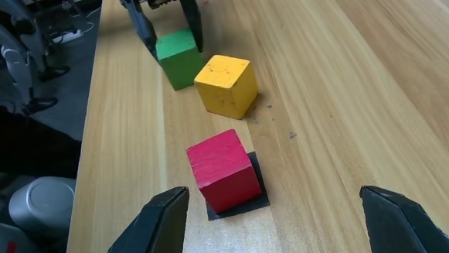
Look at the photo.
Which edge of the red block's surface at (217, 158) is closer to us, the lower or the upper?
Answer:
The lower edge
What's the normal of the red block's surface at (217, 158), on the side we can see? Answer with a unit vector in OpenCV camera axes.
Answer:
[-0.26, -0.63, -0.73]
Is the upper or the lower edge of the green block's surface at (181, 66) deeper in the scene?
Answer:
The lower edge
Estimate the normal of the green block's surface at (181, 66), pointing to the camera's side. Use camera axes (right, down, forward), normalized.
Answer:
[0.18, 0.60, -0.78]
